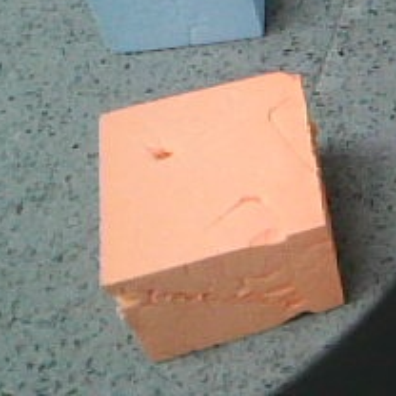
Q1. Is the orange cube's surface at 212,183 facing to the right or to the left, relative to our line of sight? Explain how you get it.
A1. Normal (right, down, forward): [-0.20, -0.48, -0.85]
Result: left

